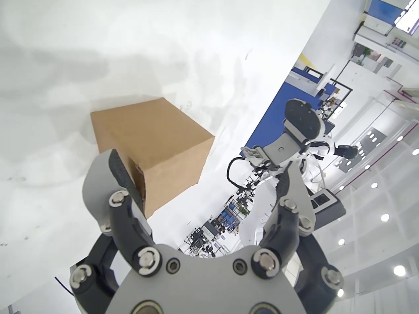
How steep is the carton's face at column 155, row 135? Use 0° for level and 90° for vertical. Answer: 90 degrees
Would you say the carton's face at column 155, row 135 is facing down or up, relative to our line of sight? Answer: up
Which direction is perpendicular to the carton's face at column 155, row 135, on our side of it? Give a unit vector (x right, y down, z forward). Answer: x=0.25, y=-0.68, z=-0.69
